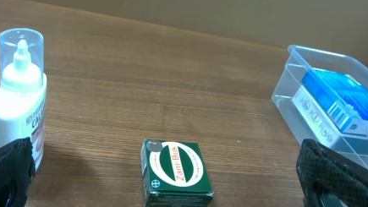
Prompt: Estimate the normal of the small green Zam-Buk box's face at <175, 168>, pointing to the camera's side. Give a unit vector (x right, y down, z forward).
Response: [0.27, -0.78, -0.57]

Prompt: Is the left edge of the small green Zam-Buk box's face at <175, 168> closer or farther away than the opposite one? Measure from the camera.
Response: Closer.

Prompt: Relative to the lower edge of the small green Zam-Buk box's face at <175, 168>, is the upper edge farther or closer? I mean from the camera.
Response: Farther.

